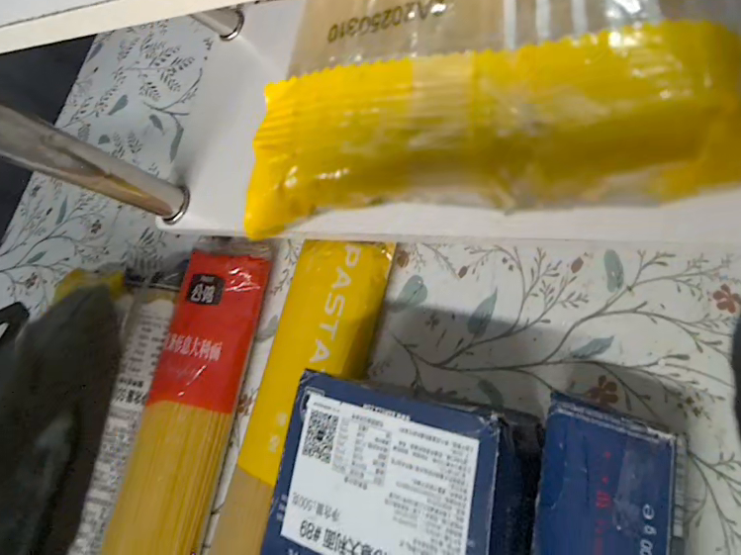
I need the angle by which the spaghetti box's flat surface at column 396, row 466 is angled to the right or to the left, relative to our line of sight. to the left by 29 degrees
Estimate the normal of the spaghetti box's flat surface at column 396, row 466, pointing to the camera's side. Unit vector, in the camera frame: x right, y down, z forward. x=-0.52, y=-0.18, z=-0.84
